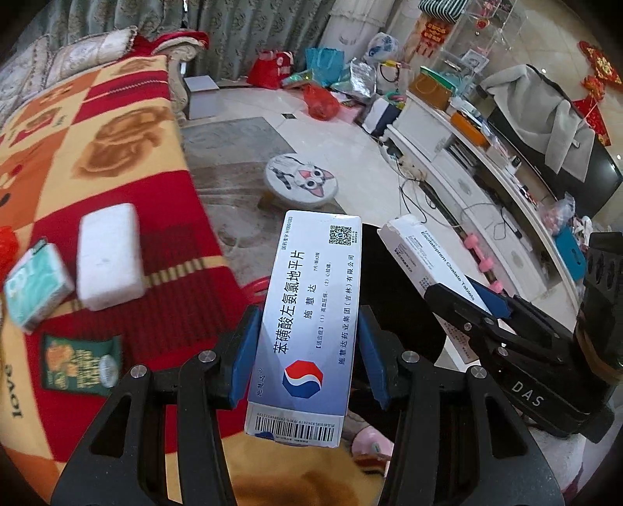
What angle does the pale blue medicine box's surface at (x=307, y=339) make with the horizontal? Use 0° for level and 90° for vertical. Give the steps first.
Normal (right, down, forward): x=-0.01, y=-0.49, z=-0.87
Up: x=0.31, y=-0.54, z=-0.78
Result: 20 deg

